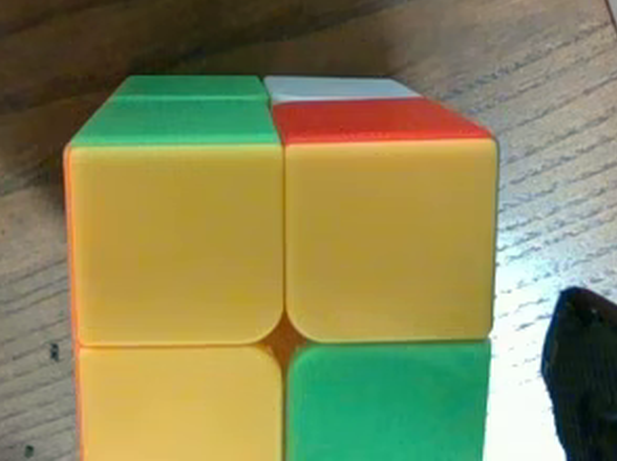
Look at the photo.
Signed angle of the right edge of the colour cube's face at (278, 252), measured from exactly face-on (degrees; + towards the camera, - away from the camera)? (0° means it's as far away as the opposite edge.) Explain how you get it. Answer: Normal (right, down, forward): [0.15, 0.34, -0.93]
Result: -6
